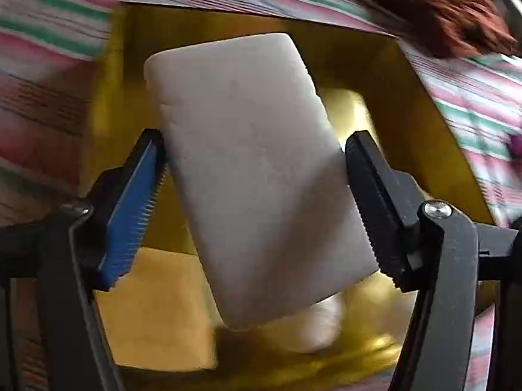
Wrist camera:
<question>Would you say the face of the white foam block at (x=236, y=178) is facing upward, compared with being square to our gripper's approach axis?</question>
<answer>yes</answer>
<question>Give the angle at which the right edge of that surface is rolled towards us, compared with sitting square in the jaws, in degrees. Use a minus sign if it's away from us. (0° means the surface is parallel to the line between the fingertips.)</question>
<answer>-1</answer>
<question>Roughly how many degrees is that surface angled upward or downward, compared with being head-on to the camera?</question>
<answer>4 degrees upward</answer>
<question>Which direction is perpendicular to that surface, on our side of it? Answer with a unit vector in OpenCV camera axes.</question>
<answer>[0.05, -0.02, -1.00]</answer>
